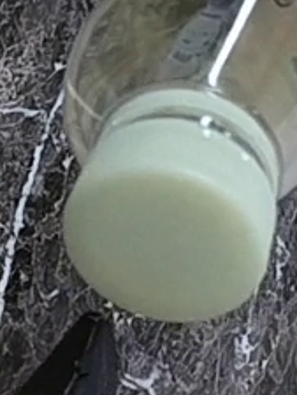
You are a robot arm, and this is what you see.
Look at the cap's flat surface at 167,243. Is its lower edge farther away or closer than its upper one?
Farther away.
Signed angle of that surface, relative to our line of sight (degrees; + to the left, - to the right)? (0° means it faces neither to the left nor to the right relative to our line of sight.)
5
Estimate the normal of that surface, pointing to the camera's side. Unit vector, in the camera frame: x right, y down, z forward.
[-0.10, 0.54, -0.84]
